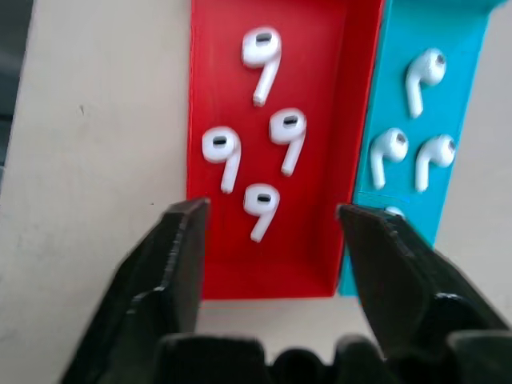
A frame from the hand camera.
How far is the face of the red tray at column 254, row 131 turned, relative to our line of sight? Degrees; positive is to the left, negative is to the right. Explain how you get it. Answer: Normal (right, down, forward): x=0.12, y=0.27, z=-0.95
Result: -6
